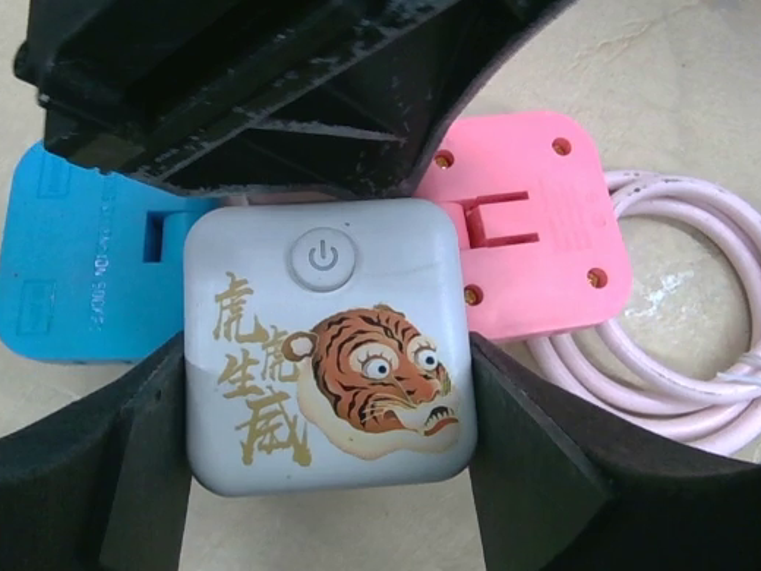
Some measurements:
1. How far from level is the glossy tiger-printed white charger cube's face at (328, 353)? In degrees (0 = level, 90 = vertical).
1°
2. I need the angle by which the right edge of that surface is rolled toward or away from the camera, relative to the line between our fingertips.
3° away from the camera
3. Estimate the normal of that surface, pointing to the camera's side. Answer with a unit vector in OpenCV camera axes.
(0.12, -0.15, -0.98)
